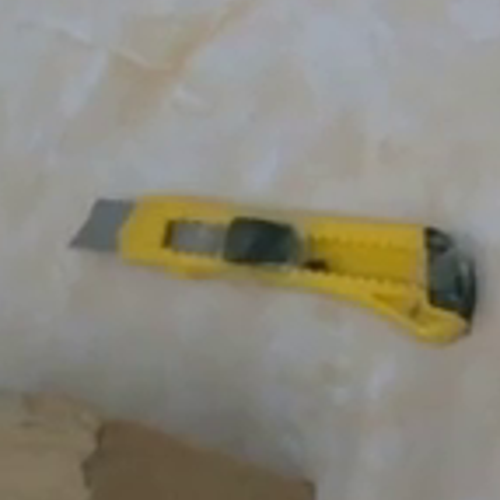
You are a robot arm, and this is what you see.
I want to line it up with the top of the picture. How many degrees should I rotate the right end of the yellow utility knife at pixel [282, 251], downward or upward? Turn it 10° upward
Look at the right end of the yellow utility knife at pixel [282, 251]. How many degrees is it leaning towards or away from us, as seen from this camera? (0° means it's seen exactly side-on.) 36° towards us
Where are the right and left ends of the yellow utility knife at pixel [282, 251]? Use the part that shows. [478, 285] and [77, 217]
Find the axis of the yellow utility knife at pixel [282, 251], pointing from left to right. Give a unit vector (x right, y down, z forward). [0.79, 0.11, -0.60]
